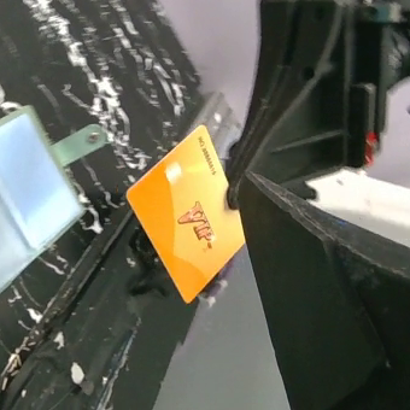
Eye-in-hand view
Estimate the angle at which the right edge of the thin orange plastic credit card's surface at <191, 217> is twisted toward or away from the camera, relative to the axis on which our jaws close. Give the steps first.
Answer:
Normal (right, down, forward): x=0.67, y=0.34, z=-0.66
Line between the fingertips: x=0.98, y=-0.01, z=0.18
Result: 32° away
